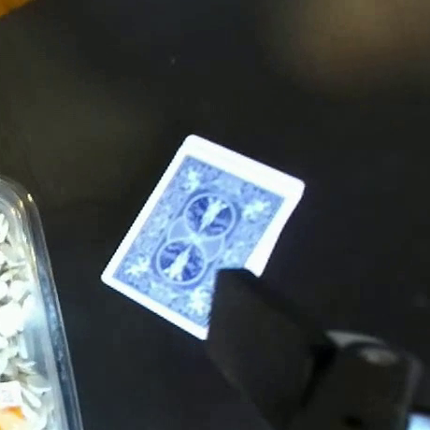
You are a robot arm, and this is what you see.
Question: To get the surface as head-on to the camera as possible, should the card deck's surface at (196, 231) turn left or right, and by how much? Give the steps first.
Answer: Normal (right, down, forward): x=-0.03, y=-0.23, z=-0.97
Result: Turn it right by 3°

